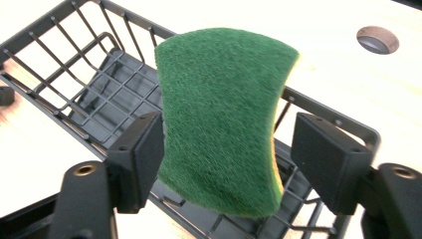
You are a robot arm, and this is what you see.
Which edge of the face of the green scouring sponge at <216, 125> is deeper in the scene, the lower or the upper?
Lower.
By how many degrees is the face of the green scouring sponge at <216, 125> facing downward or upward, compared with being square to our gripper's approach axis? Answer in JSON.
{"direction": "up", "degrees": 6}
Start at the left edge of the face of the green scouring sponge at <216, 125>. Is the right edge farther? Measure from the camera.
No.
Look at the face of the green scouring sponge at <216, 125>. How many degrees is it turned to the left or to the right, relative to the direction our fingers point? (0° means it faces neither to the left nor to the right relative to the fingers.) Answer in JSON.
{"direction": "left", "degrees": 22}
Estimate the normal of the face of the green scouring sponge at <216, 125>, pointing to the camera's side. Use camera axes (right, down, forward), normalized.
(-0.37, 0.19, -0.91)
